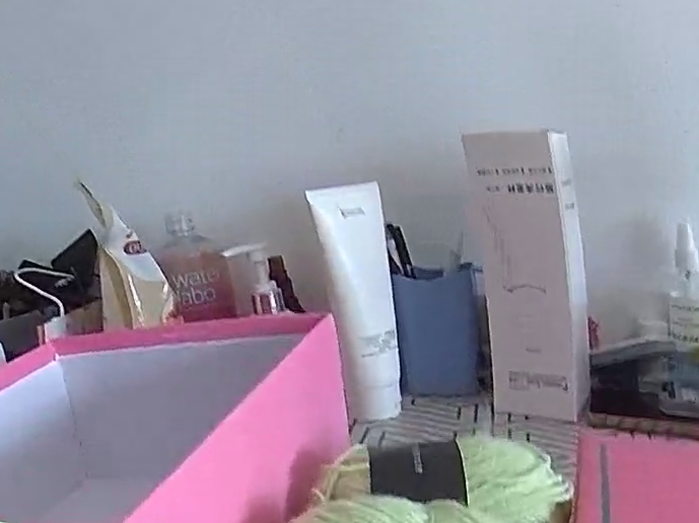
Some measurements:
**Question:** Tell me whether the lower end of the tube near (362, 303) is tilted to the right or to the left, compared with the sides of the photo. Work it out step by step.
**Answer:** Ends: lower (378, 422); upper (340, 186)
Result: To the right.

